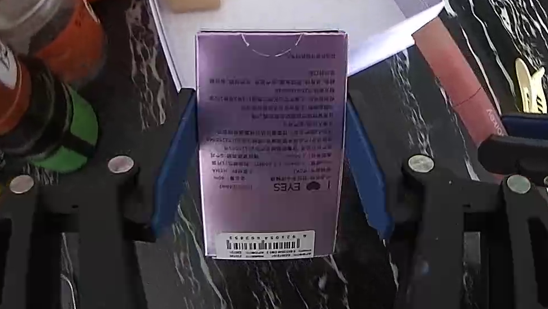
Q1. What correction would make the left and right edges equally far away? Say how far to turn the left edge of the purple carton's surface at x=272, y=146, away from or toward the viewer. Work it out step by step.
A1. Normal (right, down, forward): x=0.04, y=0.36, z=-0.93
Result: Turn it away from the viewer by 2°.

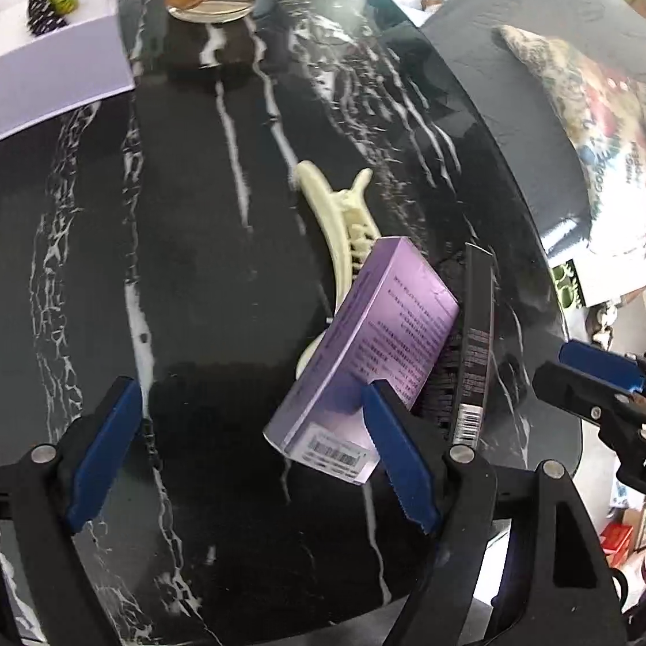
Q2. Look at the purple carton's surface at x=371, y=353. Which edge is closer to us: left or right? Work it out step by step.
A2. Normal (right, down, forward): x=0.53, y=0.12, z=-0.84
Result: Left.

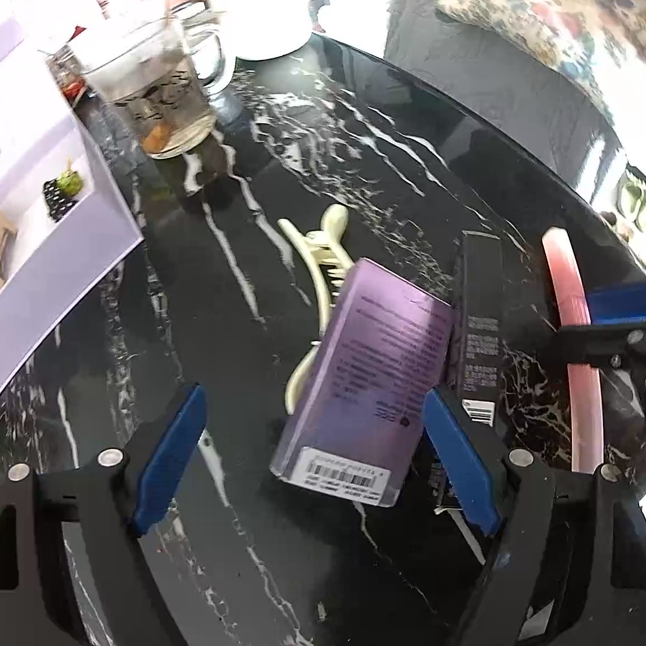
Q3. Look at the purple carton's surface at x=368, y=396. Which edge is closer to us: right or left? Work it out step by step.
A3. Normal (right, down, forward): x=0.28, y=-0.16, z=-0.95
Result: Left.

